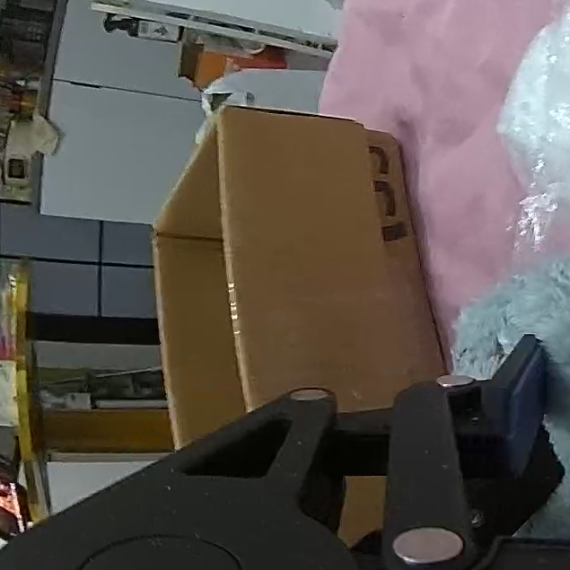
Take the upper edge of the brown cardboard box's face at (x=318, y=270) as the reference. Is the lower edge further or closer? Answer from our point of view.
Closer

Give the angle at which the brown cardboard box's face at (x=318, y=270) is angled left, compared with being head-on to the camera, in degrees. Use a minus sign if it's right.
-21

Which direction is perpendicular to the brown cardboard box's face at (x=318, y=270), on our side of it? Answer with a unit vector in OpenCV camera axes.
x=0.30, y=-0.31, z=-0.90

